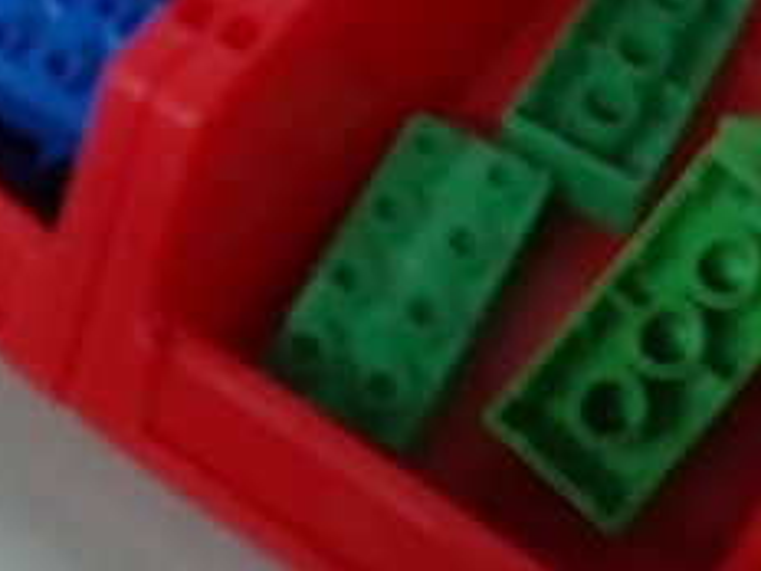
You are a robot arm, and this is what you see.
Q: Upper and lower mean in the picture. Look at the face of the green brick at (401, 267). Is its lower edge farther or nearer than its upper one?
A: nearer
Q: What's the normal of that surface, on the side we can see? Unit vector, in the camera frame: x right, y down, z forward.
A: (0.00, -0.40, -0.92)
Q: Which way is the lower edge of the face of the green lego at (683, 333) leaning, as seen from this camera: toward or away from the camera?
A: toward
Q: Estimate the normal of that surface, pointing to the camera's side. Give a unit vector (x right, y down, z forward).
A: (-0.27, -0.28, -0.92)
